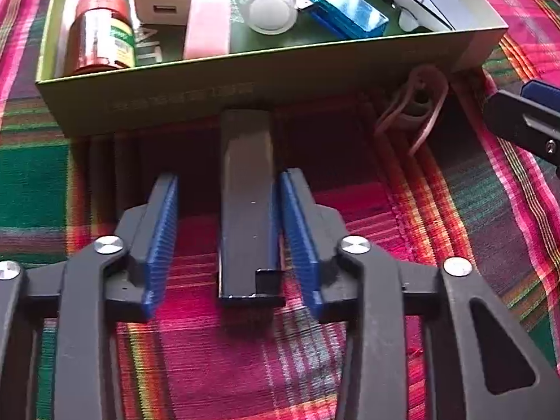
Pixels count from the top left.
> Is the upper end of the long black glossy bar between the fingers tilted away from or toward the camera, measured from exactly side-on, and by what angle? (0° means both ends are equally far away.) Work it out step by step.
Ends: upper (245, 109); lower (250, 306)
Axis, lower to upper (right, down, forward): x=-0.07, y=-0.93, z=0.35
Result: Away from the camera by 23 degrees.
